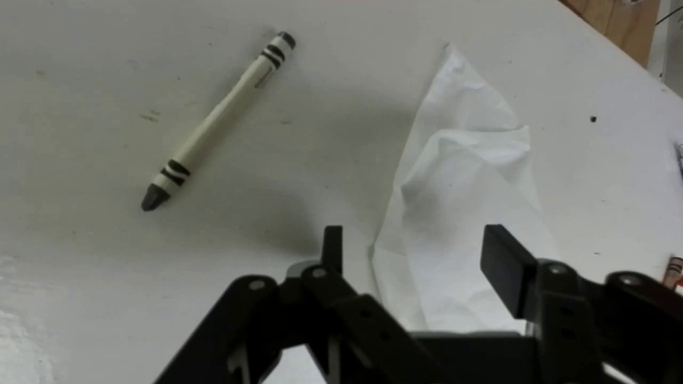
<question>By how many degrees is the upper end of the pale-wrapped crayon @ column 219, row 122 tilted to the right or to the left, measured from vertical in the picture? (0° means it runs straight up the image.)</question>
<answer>to the right by 40°</answer>
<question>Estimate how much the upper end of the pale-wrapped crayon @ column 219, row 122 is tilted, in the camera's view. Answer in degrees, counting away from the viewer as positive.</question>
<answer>14</answer>
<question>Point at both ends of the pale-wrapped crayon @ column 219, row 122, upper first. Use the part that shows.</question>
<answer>column 291, row 34 and column 145, row 211</answer>
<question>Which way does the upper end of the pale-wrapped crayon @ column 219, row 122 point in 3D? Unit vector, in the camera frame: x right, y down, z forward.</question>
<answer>[0.54, -0.80, 0.27]</answer>
